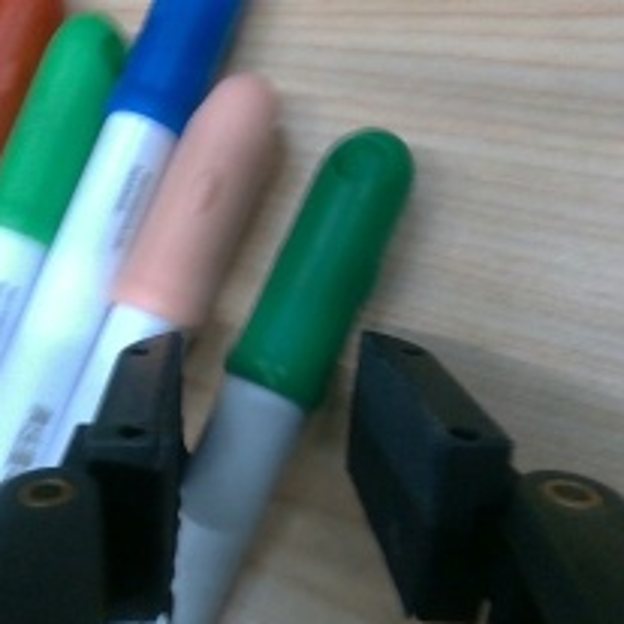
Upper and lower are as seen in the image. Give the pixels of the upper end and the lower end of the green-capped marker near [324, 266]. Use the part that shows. [385, 131] and [267, 390]
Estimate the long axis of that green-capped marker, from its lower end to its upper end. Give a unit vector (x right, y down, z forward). [0.40, -0.89, 0.20]
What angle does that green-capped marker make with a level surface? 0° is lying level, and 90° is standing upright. 0°
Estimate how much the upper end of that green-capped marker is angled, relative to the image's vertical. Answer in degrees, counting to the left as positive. -24
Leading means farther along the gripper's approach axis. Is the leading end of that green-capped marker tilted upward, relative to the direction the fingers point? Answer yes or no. Yes
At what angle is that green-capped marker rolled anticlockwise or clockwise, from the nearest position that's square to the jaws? 26° clockwise
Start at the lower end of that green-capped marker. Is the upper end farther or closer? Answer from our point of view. Farther
